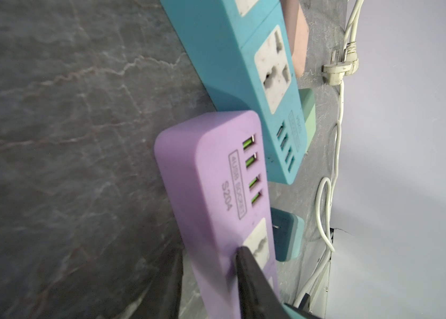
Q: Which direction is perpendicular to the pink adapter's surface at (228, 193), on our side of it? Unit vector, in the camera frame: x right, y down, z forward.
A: x=0.73, y=0.12, z=-0.67
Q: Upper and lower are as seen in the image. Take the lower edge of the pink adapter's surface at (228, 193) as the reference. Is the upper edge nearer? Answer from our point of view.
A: Yes.
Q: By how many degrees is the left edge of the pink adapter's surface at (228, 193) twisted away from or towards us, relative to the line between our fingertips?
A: Towards us by 41 deg.
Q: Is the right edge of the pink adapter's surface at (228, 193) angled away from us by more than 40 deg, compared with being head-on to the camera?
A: Yes.
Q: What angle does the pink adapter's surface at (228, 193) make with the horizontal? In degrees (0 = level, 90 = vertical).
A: 3 deg.
